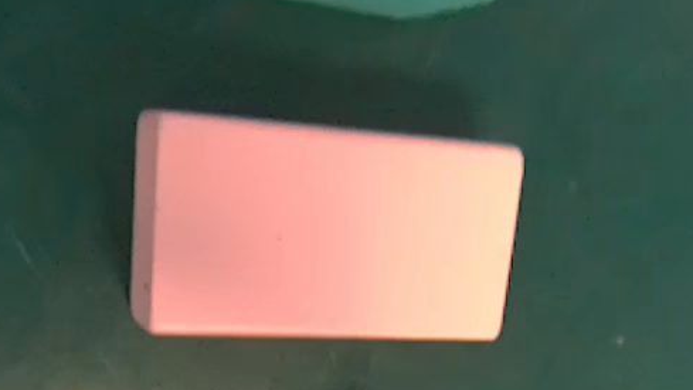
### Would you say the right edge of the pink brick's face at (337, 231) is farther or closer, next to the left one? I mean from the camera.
Farther.

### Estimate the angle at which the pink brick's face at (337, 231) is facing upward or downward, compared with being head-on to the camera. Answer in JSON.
{"direction": "down", "degrees": 9}

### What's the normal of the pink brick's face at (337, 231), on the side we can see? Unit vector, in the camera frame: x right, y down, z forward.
(0.40, 0.11, -0.91)

